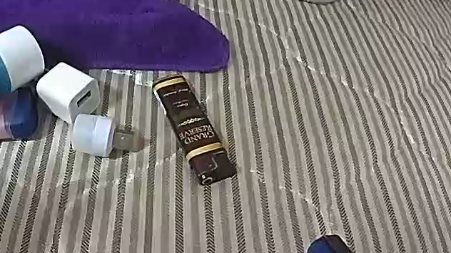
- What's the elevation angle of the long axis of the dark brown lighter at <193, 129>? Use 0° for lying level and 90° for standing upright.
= 1°
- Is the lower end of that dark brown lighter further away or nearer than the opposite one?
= nearer
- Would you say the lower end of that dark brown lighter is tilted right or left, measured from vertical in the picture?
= right
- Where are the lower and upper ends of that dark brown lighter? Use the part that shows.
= <217, 183> and <168, 74>
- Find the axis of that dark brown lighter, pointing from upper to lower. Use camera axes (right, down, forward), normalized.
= x=0.38, y=0.76, z=-0.53
